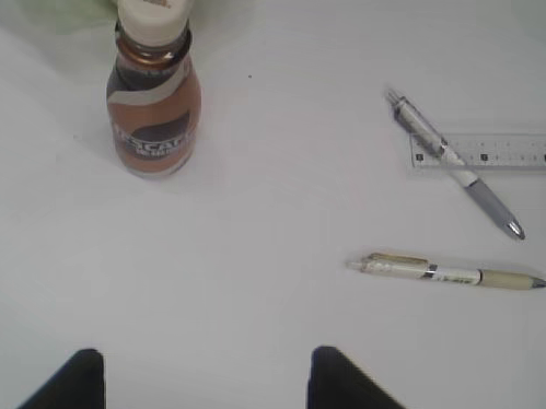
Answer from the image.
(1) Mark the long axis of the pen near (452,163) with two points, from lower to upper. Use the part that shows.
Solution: (523,238) and (385,91)
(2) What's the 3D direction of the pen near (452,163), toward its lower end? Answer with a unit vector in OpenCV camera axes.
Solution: [0.65, 0.75, -0.09]
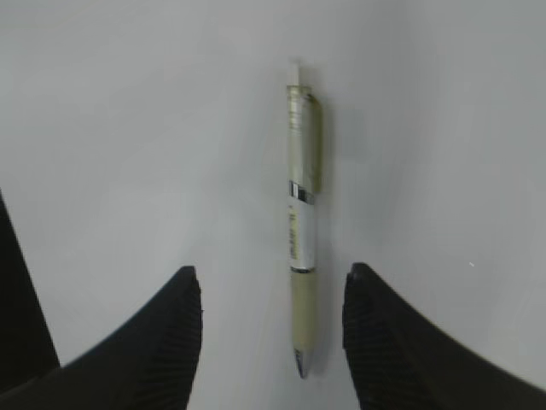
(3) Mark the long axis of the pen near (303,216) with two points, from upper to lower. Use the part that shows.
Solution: (304,63) and (302,377)
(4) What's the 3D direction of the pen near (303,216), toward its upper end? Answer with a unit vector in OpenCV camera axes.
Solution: [0.00, -0.99, -0.13]
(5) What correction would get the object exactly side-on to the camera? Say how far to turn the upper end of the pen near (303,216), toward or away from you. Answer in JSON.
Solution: {"turn": "away", "degrees": 10}
